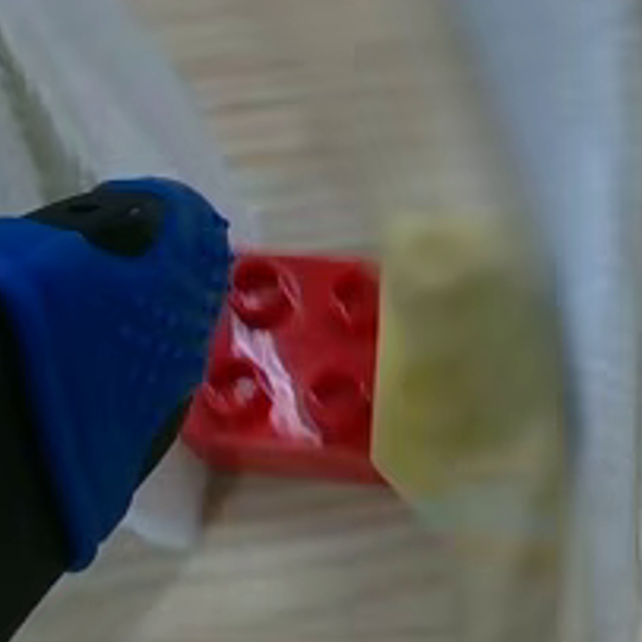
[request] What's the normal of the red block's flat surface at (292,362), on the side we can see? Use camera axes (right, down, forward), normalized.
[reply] (-0.29, -0.22, -0.93)
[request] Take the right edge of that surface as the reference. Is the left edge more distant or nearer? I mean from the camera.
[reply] more distant
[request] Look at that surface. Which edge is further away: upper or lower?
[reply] upper
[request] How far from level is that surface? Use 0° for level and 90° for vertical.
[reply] 7°
